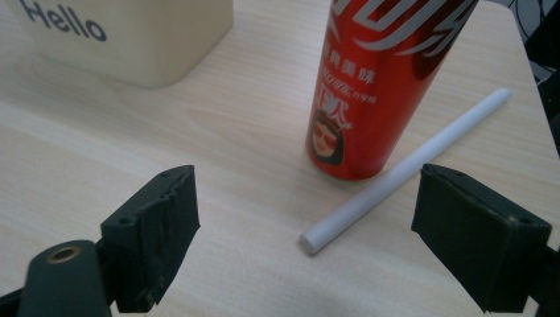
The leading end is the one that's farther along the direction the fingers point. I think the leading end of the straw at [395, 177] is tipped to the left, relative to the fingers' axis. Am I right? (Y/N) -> N
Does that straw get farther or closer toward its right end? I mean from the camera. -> Farther.
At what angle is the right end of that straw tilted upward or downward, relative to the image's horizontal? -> 38° up.
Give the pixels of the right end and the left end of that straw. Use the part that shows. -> [507, 89] and [303, 249]
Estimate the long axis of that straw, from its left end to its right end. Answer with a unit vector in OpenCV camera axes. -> x=0.78, y=-0.45, z=0.43
